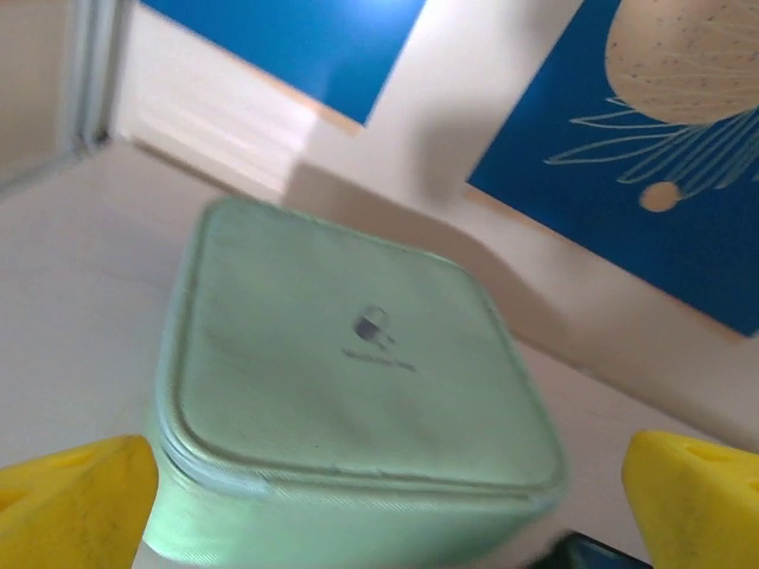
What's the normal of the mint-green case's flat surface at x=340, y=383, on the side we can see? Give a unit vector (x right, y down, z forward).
[0.46, -0.71, -0.54]
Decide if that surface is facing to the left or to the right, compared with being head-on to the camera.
right
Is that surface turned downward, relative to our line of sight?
nope
